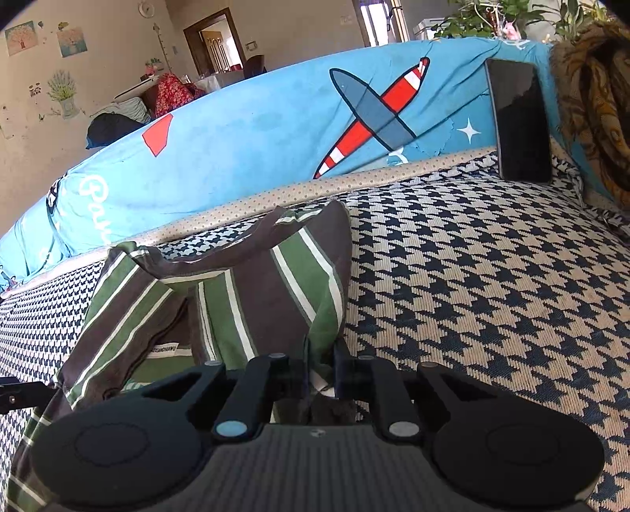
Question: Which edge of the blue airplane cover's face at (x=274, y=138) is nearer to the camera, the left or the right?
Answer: Right

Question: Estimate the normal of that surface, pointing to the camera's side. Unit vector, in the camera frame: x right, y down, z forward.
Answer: (-0.15, 0.31, -0.94)

